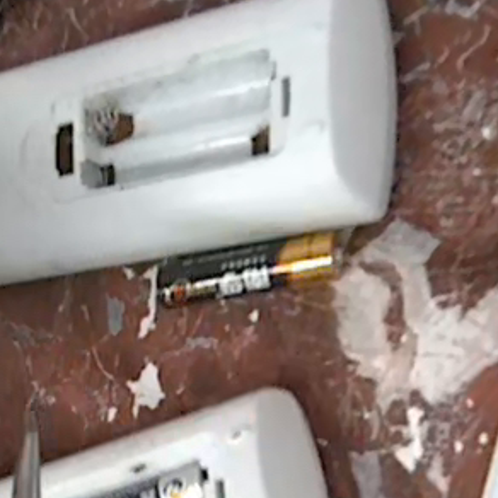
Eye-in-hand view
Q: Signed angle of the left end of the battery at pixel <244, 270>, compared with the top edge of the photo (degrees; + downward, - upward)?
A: 10
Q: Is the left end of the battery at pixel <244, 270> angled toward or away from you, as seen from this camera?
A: away
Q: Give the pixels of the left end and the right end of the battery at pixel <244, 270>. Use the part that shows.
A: <149, 287> and <343, 252>
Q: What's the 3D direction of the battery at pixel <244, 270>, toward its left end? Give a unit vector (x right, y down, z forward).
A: x=-0.93, y=0.15, z=0.34
